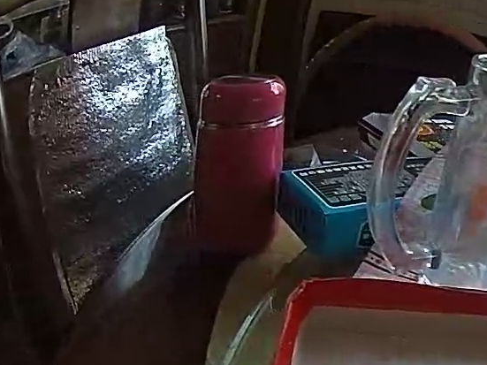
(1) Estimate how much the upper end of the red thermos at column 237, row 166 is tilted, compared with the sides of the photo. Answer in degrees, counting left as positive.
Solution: -5
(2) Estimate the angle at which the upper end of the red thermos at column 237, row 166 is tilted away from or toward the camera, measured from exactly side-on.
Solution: Toward by 13°.
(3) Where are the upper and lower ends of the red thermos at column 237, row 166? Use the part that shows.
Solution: column 248, row 75 and column 233, row 257
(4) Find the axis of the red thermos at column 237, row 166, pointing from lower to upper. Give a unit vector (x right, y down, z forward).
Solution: [0.02, -0.97, -0.24]
